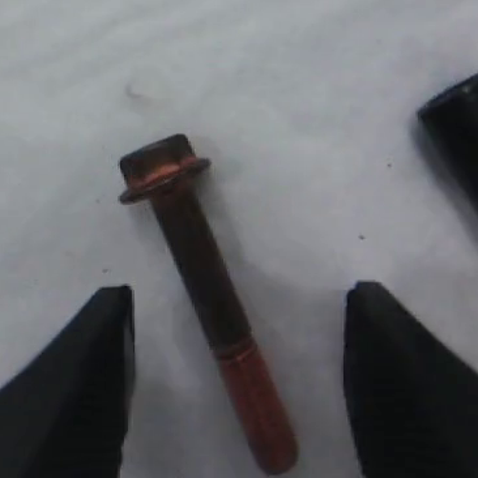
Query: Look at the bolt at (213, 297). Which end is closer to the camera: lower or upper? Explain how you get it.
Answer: Ends: upper (151, 143); lower (283, 472)
Axis, lower to upper (right, down, forward): x=-0.37, y=-0.91, z=-0.20
Result: Upper
